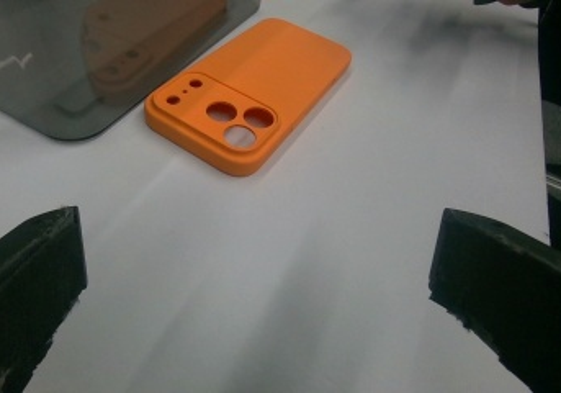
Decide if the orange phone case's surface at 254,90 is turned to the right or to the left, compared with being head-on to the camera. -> right
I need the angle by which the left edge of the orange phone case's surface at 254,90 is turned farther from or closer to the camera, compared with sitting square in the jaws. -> closer by 8 degrees
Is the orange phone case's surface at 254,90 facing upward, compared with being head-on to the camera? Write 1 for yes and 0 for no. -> 1
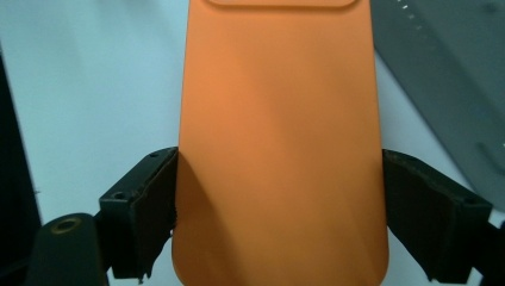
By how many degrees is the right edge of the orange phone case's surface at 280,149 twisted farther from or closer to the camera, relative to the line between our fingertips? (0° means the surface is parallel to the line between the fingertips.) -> closer by 1 degree
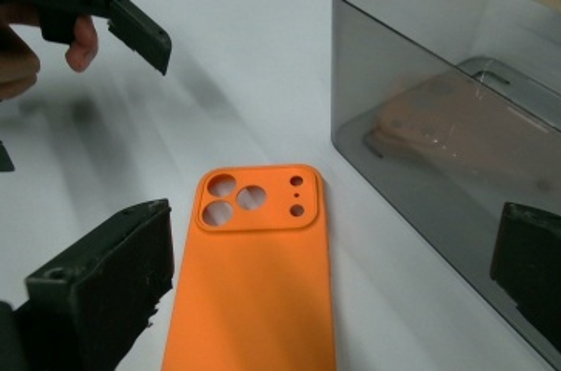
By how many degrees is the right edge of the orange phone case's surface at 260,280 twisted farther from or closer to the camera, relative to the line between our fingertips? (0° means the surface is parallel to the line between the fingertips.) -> closer by 5 degrees
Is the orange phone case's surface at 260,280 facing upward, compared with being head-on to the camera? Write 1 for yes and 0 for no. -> 1
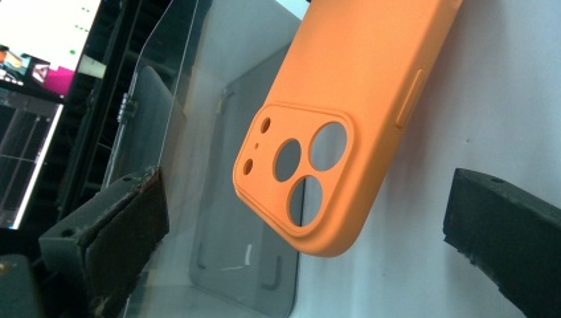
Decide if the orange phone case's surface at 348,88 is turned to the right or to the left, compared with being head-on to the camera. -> left
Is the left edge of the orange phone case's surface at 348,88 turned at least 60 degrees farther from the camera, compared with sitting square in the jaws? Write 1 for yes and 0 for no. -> 0
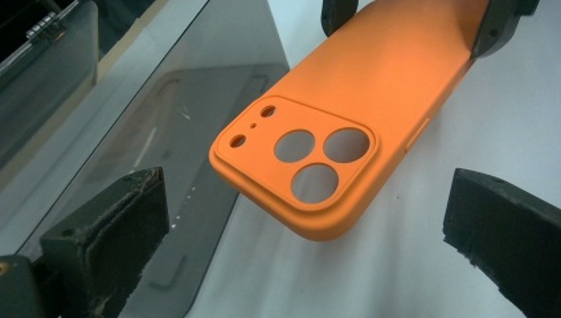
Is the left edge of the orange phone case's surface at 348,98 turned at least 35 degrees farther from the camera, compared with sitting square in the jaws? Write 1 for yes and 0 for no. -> 0
